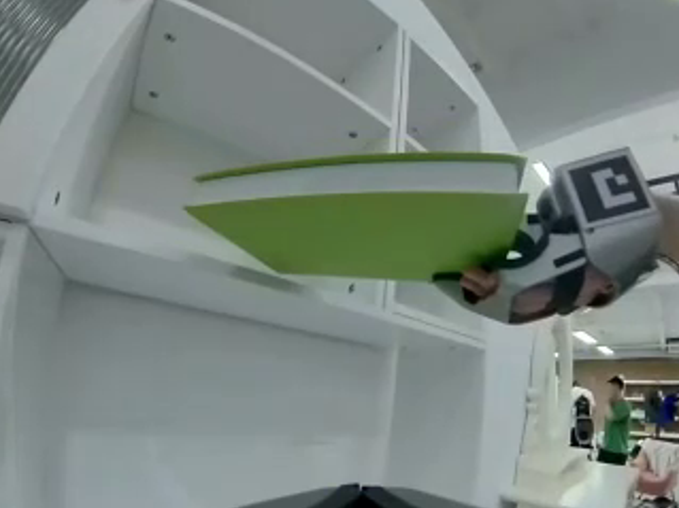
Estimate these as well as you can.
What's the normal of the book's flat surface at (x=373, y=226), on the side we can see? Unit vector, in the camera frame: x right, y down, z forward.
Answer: [-0.18, 0.91, -0.36]
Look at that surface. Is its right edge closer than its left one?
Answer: yes
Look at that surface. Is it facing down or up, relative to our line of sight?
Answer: down
